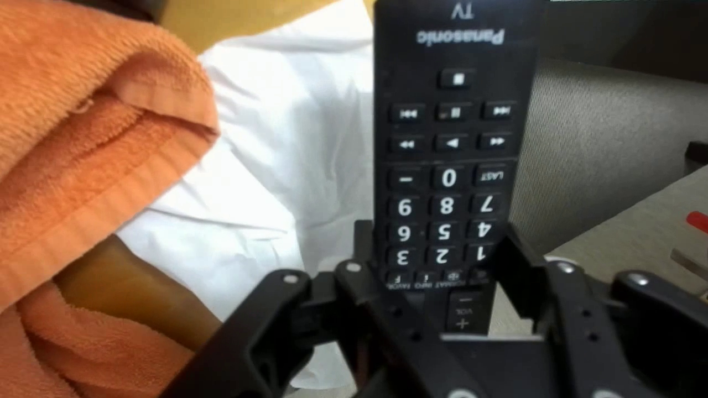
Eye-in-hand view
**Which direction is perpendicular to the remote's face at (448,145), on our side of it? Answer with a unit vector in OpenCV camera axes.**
(0.03, 0.44, -0.90)

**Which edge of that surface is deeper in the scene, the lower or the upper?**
lower

